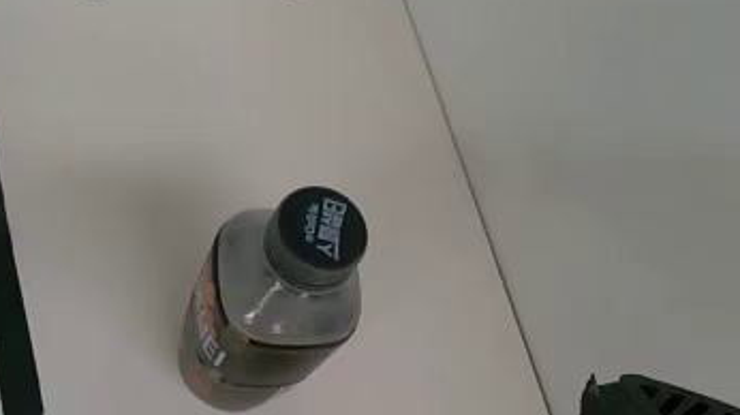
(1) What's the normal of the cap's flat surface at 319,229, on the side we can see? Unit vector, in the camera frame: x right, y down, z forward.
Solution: x=0.35, y=-0.48, z=-0.81
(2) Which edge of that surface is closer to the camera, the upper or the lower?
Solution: The lower edge
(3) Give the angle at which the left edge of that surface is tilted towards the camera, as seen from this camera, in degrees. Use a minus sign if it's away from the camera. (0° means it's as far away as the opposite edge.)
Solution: 20
